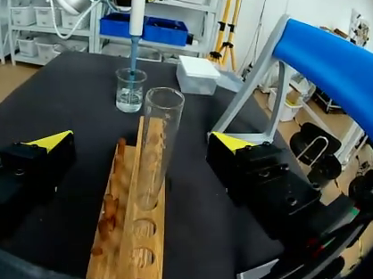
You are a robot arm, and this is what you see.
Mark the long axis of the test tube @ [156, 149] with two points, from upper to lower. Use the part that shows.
[167, 87] and [144, 210]

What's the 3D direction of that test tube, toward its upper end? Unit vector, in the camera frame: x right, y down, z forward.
x=0.20, y=-0.70, z=-0.68

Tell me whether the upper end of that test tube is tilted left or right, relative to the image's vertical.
right

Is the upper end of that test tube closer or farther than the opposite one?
closer

